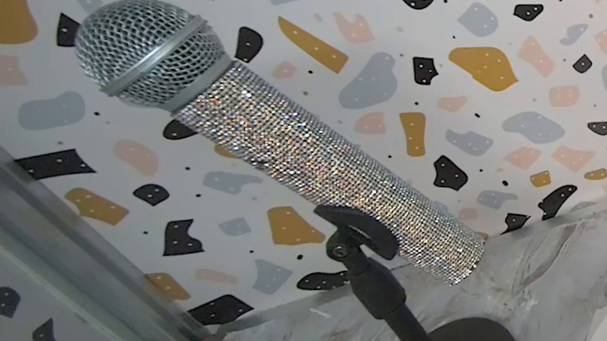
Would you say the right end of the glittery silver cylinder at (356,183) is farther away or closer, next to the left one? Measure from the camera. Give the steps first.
Ends: right (480,259); left (201,90)
Axis, left to right (right, down, forward): [0.79, 0.58, 0.19]
Result: farther away
